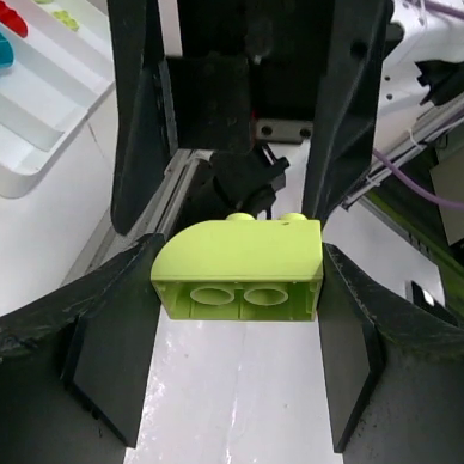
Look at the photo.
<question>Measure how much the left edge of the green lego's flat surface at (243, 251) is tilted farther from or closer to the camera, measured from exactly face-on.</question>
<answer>Farther from the camera by 4°</answer>
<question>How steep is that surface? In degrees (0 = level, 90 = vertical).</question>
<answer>43°</answer>
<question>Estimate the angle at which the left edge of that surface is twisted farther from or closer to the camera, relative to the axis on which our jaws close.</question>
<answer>Farther from the camera by 2°</answer>
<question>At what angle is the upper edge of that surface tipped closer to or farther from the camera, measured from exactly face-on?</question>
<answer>Farther from the camera by 25°</answer>
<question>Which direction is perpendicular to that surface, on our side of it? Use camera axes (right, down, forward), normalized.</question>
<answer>x=-0.08, y=-0.46, z=-0.88</answer>
